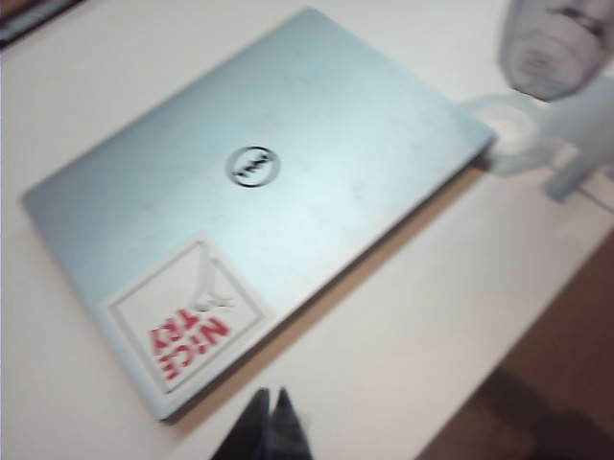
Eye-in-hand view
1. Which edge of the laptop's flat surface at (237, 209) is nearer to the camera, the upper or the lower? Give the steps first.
Normal (right, down, forward): x=-0.10, y=-0.45, z=-0.89
Result: Lower.
